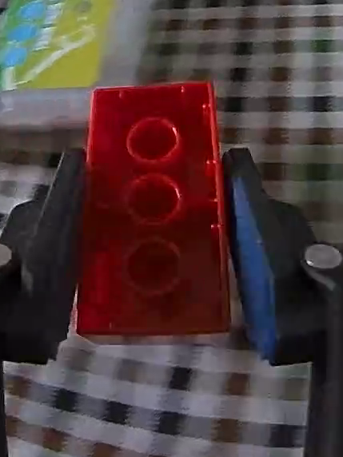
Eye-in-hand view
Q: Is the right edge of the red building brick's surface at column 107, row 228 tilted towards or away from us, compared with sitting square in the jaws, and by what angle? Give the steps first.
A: Normal (right, down, forward): (-0.01, -0.24, -0.97)
Line between the fingertips: (1.00, -0.01, 0.04)
Result: Towards us by 3 degrees
